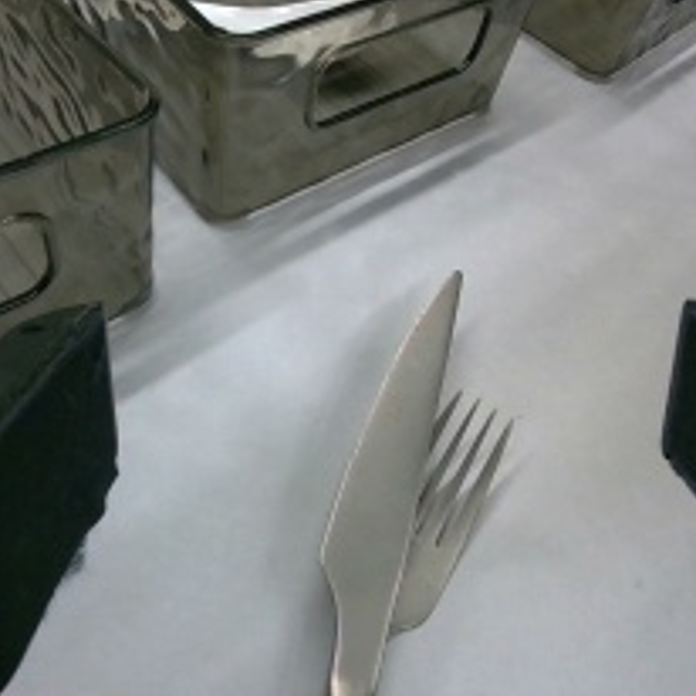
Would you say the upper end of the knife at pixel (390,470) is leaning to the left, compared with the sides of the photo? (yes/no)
no
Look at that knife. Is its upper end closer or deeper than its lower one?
deeper
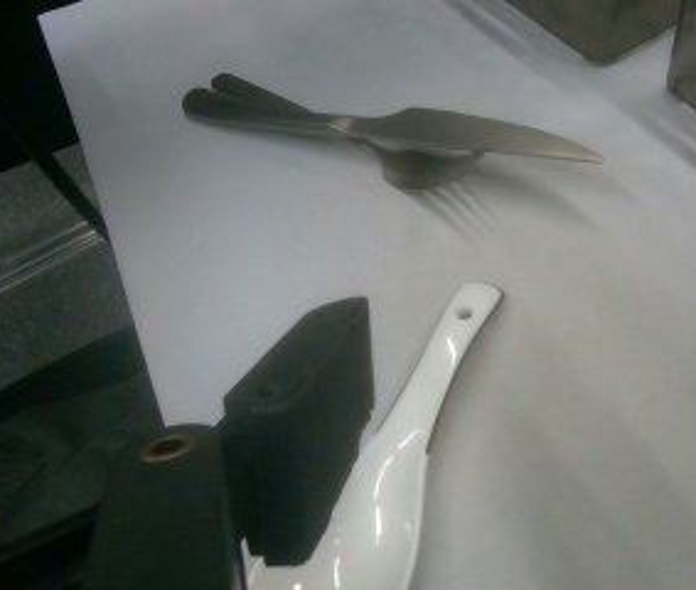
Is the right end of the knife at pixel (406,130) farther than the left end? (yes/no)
no
